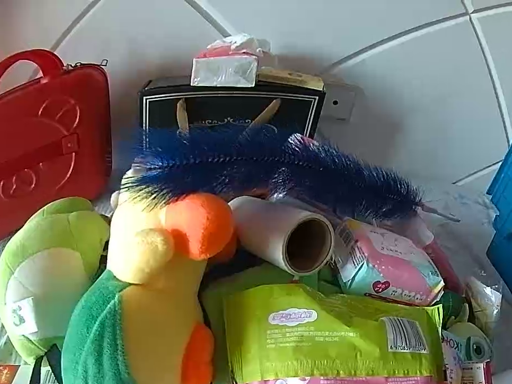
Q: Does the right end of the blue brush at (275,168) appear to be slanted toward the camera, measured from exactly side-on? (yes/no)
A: no
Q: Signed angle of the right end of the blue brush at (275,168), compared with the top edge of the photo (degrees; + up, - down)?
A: -10
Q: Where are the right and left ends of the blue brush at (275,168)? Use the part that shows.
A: (420,206) and (127,154)
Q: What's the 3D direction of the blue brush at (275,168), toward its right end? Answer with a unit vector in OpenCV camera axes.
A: [0.79, 0.10, 0.60]
